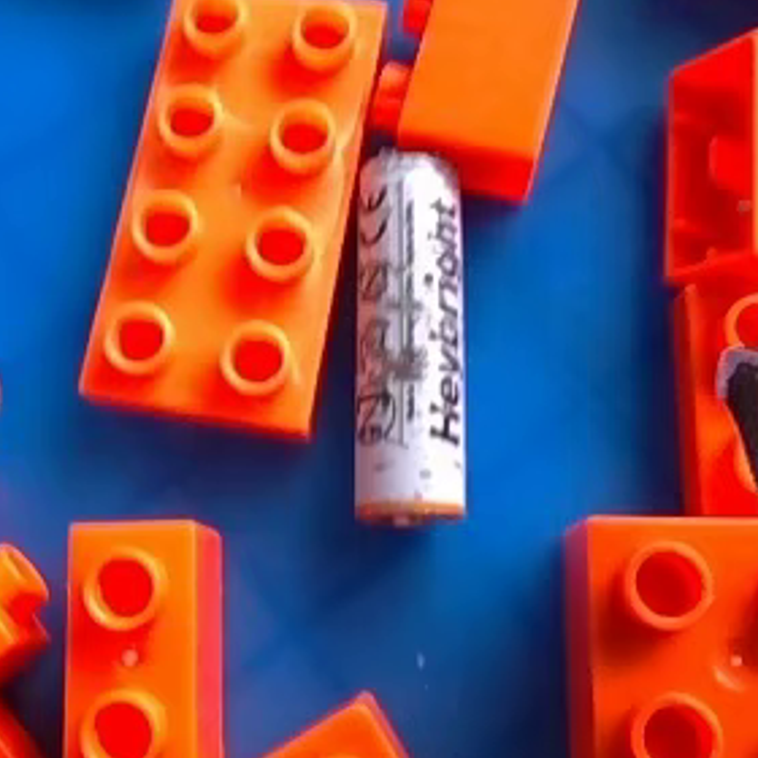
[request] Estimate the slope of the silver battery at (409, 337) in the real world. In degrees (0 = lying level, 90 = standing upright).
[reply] 1°.
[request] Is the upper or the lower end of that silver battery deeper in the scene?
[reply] The upper end.
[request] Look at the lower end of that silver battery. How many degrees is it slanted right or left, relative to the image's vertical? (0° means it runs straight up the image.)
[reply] Left by 1°.
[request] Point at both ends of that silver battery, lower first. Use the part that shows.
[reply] (405, 523) and (413, 152)
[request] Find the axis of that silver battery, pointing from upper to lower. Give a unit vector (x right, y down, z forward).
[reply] (-0.03, 0.97, -0.24)
